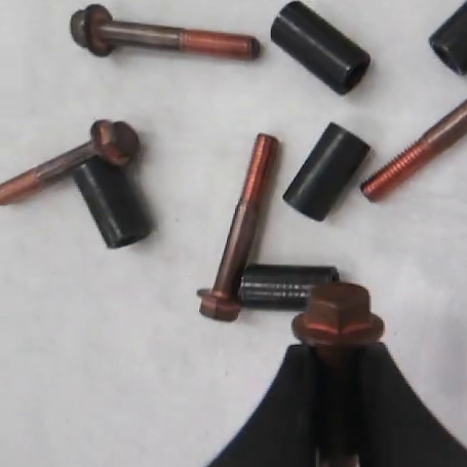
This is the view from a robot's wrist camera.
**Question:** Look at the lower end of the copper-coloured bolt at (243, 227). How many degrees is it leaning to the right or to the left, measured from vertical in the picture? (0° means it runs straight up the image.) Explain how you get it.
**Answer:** Ends: lower (216, 319); upper (269, 136)
Result: 16 deg left

